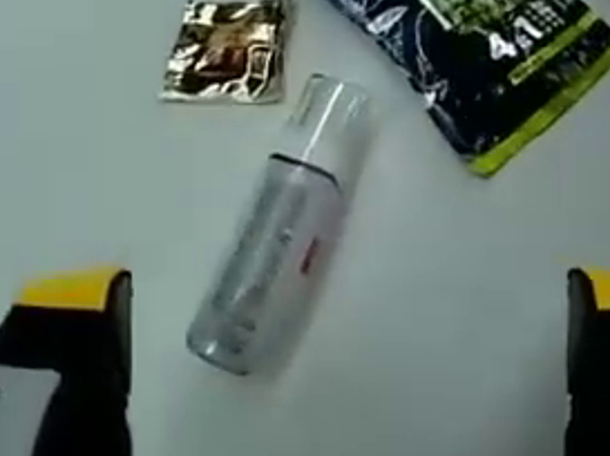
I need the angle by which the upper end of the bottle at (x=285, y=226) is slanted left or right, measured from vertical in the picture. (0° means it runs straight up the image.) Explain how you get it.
Ends: upper (x=345, y=80); lower (x=227, y=370)
Result: right by 22 deg
